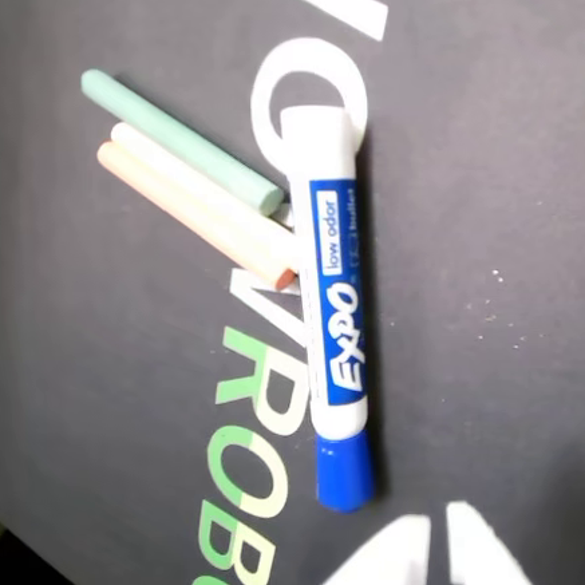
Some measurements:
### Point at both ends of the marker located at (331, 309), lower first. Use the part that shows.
(345, 511) and (317, 106)

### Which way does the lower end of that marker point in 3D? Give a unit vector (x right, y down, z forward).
[0.08, 0.97, 0.22]

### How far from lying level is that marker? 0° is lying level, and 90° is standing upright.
0 deg

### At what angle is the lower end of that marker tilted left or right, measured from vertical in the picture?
4 deg right

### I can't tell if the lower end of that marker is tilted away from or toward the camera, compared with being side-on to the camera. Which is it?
away from the camera

